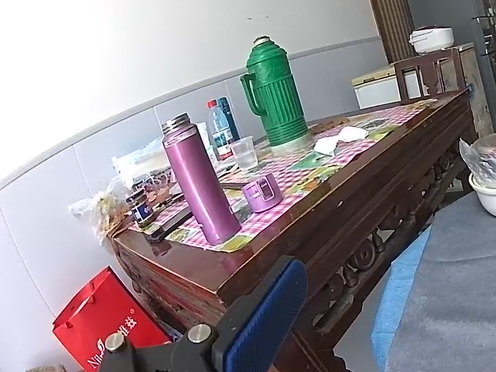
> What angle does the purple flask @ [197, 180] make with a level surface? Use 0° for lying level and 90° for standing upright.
87°.
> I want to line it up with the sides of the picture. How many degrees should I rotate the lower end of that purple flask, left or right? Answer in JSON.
{"turn": "left", "degrees": 25}
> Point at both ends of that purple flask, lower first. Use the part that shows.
[228, 239] and [172, 118]
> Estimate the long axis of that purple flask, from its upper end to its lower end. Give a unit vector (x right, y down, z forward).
[0.44, 0.88, 0.19]
